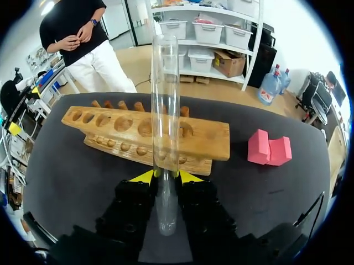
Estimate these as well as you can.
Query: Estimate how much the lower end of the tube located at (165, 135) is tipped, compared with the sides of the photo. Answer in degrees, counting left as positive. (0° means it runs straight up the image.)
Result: 0
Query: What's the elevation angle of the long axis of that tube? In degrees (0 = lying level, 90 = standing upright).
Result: 32 degrees
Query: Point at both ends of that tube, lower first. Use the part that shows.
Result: (167, 235) and (166, 35)
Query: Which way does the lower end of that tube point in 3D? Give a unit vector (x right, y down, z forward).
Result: x=0.00, y=1.00, z=0.05
